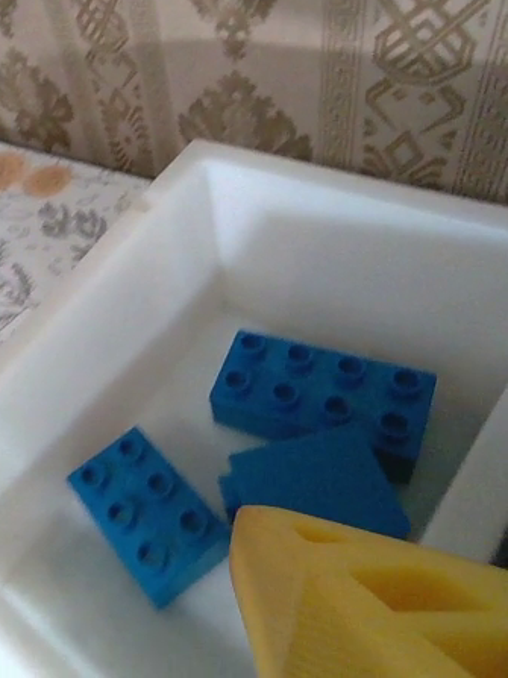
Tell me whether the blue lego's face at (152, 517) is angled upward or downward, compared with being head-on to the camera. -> Up.
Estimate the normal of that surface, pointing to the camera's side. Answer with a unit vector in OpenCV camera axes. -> (-0.05, -0.52, -0.85)
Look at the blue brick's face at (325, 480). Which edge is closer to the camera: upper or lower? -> Lower.
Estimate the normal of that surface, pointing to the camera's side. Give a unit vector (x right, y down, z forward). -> (-0.03, -0.59, -0.81)
